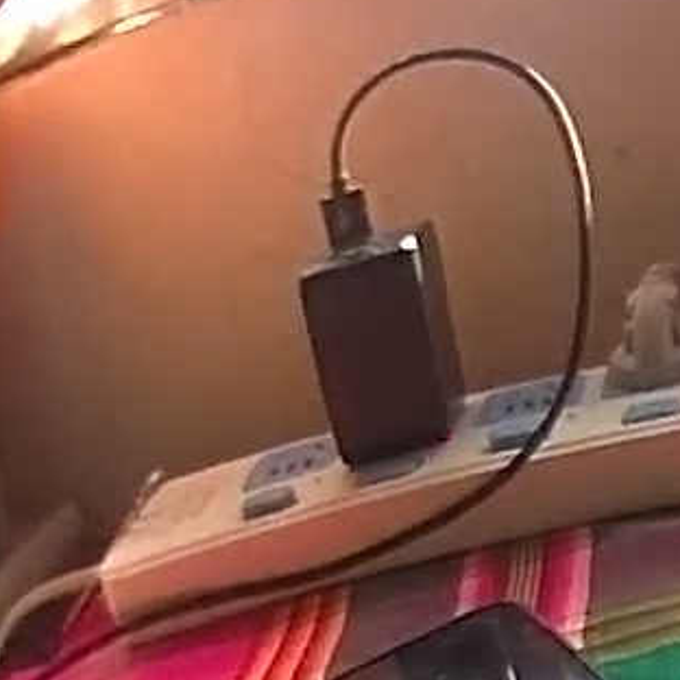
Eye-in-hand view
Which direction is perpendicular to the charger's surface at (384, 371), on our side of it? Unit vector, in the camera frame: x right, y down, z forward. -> [-0.15, 0.28, -0.95]
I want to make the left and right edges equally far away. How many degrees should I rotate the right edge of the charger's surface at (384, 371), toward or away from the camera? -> Turn it 7° away from the camera
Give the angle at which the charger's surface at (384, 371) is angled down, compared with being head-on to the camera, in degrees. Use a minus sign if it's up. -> 18
